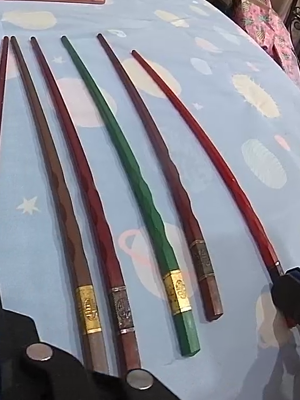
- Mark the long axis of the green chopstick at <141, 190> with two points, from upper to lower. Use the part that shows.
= <62, 36> and <191, 355>
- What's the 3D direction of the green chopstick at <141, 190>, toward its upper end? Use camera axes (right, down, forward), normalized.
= x=-0.35, y=-0.83, z=0.43
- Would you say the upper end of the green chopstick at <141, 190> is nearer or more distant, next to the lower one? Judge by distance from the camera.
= more distant
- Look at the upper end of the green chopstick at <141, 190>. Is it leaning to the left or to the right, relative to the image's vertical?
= left
